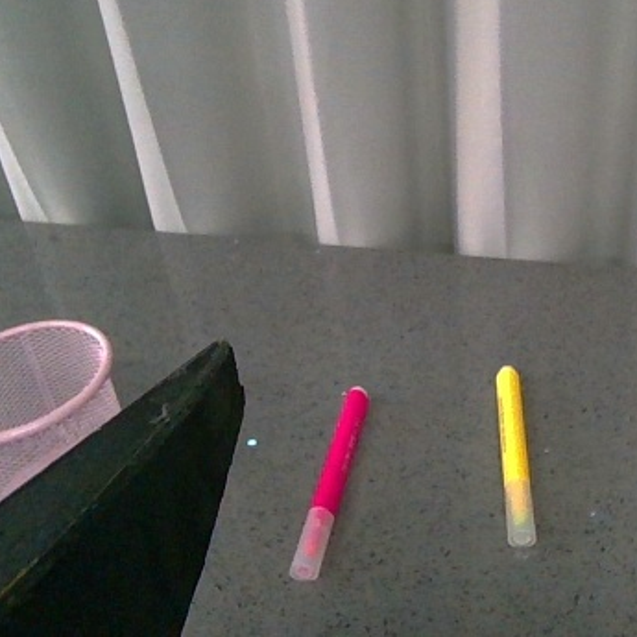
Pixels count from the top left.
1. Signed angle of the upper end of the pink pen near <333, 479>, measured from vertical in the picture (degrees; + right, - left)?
17
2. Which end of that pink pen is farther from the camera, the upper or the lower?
Upper
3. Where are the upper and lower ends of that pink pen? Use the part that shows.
<361, 387> and <302, 580>
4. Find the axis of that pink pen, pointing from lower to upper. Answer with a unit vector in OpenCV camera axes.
(0.25, -0.62, 0.74)
